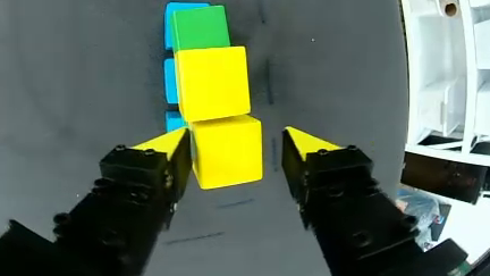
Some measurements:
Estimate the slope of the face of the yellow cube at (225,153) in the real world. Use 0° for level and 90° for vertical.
4 degrees
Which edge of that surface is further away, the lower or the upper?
lower
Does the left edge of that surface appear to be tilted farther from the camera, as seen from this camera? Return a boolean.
false
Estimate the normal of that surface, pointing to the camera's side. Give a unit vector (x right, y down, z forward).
[0.29, 0.31, -0.91]
